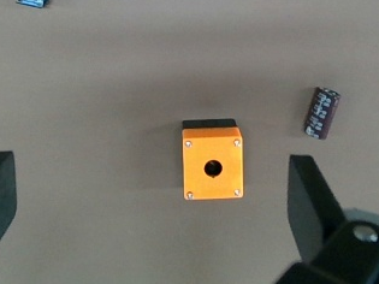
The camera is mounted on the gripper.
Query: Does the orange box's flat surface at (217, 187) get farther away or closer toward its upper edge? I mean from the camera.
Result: Closer.
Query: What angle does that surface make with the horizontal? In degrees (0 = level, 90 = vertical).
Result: 1°.
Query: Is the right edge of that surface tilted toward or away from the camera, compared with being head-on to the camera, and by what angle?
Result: Away from the camera by 5°.
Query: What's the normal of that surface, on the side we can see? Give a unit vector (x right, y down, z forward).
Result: (0.02, 0.39, -0.92)
